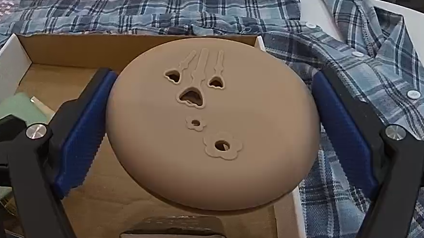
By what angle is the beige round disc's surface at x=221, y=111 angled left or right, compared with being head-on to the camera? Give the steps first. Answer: Normal (right, down, forward): (0.08, -0.57, -0.82)
Result: 7° right
